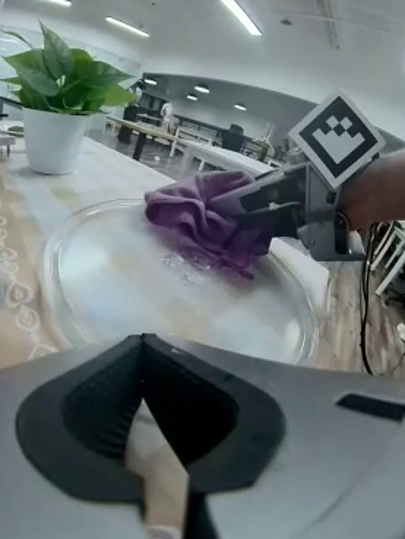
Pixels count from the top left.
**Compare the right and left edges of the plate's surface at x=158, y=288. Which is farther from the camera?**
the right edge

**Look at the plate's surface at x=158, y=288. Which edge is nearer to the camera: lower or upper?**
the lower edge

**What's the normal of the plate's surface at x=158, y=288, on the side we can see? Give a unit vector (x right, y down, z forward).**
x=0.39, y=-0.75, z=-0.54

